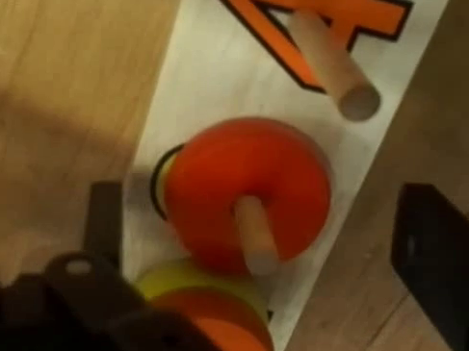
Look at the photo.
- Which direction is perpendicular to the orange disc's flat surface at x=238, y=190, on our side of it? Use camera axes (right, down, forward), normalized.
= [0.06, 0.47, -0.88]
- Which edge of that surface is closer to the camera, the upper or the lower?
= Upper
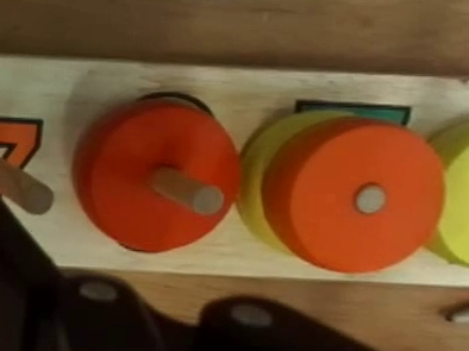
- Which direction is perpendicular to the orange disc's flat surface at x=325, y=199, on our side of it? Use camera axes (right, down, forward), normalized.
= [0.41, 0.24, -0.88]
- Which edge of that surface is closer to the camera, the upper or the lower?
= Upper
